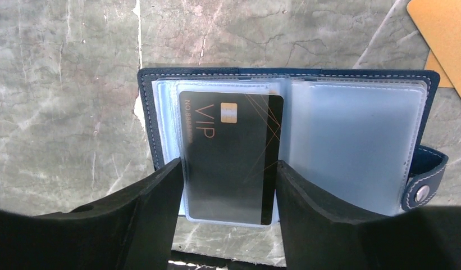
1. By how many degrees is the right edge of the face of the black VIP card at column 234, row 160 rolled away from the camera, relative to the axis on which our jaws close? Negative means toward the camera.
-5
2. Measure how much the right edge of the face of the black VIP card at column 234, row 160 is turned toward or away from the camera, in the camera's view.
Toward by 7 deg
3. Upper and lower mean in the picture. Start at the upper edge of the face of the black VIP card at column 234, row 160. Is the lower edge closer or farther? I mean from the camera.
Farther
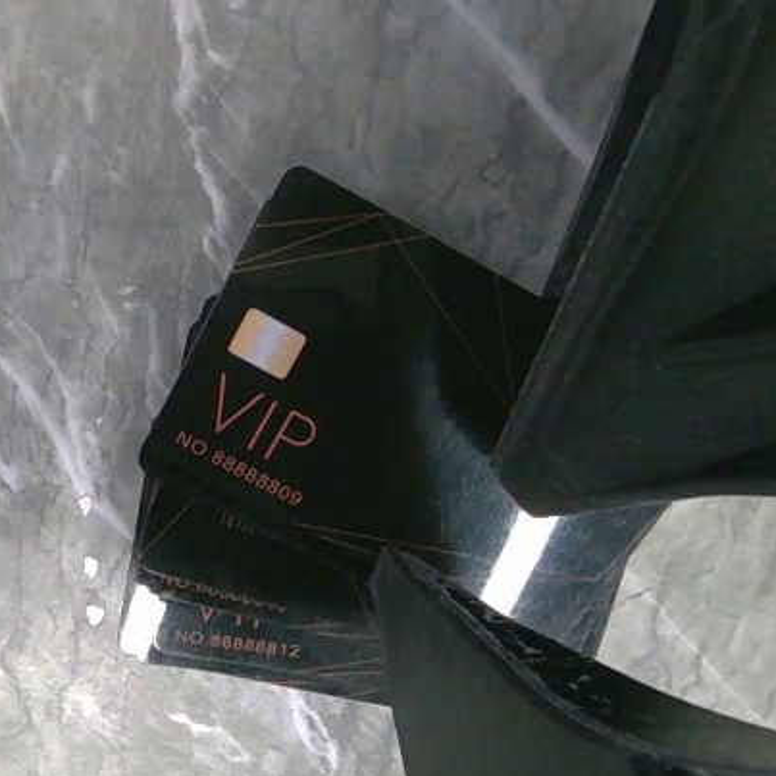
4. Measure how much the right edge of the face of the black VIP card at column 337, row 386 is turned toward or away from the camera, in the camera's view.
Away by 7 deg
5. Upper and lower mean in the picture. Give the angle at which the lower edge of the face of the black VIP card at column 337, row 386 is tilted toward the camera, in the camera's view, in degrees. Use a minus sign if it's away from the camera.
-5
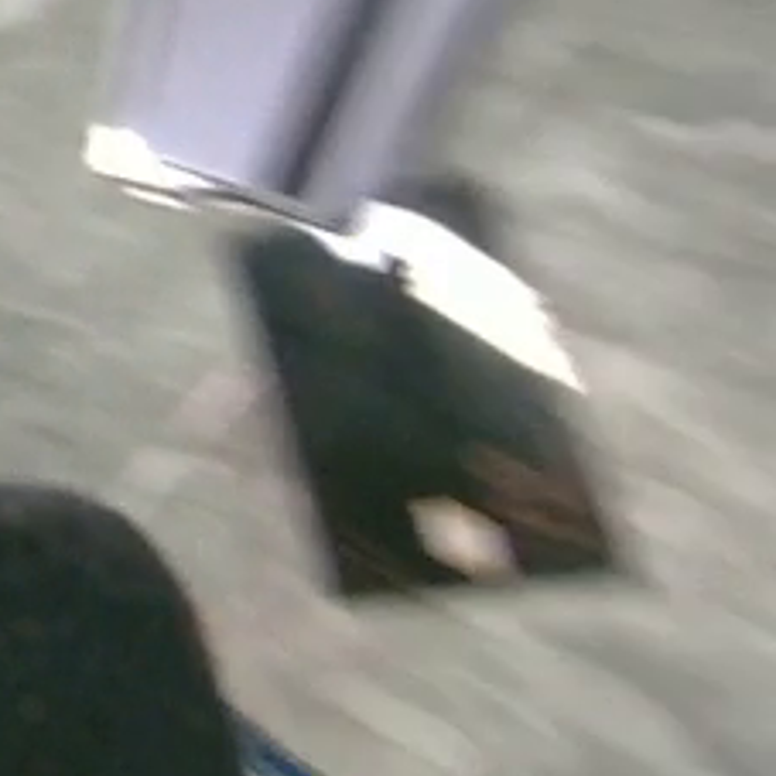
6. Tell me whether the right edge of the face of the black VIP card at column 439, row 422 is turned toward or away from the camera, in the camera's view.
Toward
